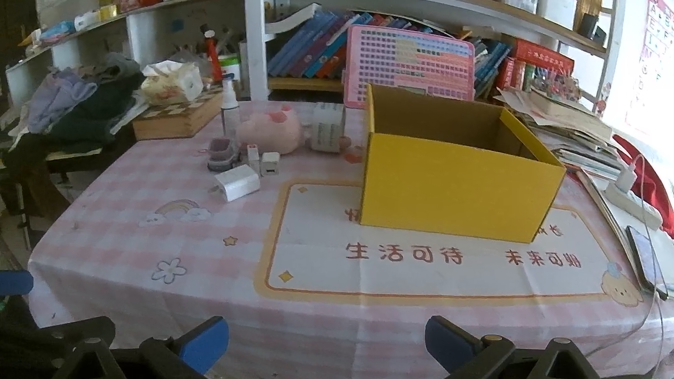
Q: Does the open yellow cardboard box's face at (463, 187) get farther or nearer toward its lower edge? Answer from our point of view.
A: Farther.
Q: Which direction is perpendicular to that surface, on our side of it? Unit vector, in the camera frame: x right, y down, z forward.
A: x=-0.08, y=0.54, z=-0.84
